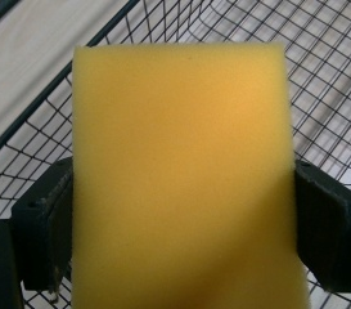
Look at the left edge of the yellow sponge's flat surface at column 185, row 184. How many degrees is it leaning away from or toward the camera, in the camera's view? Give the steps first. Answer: Normal (right, down, forward): [0.10, -0.07, -0.99]
Result: Toward by 8°
